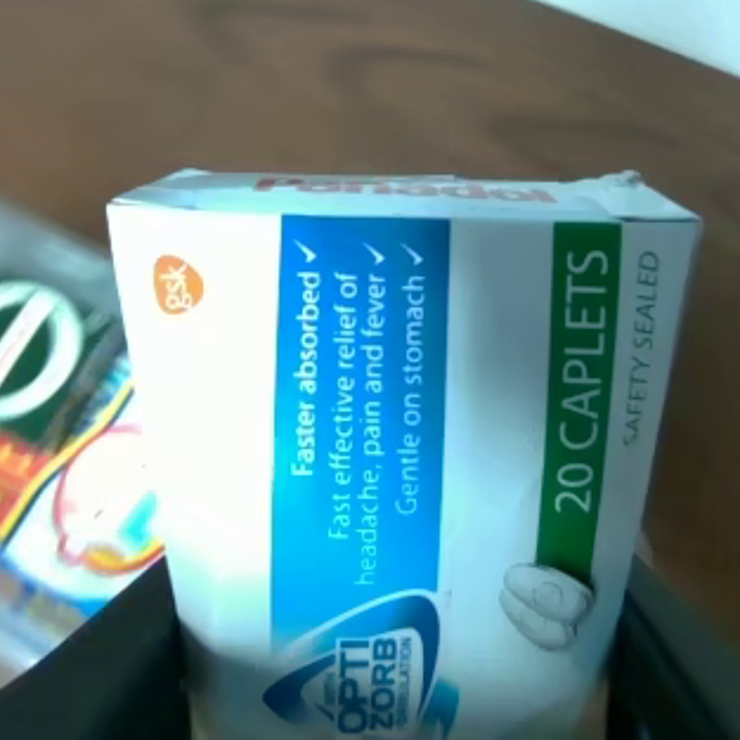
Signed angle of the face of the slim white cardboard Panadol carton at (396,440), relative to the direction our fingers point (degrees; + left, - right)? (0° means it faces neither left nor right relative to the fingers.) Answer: 0
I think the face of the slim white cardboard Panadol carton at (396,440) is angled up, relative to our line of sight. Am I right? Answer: Nope
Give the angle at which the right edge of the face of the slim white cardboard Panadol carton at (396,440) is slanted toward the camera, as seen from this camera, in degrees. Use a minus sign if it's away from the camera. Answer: 1
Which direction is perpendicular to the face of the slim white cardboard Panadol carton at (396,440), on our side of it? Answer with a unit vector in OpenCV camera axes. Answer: x=-0.04, y=0.26, z=-0.96
